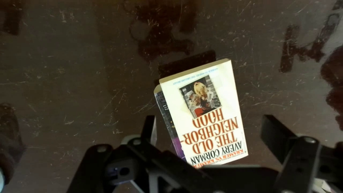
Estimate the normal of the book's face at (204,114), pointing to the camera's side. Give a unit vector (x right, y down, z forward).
[0.10, 0.32, -0.94]

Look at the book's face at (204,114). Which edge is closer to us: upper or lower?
the upper edge

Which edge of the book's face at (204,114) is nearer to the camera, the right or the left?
the left edge

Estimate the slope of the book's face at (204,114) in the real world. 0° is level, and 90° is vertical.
3°

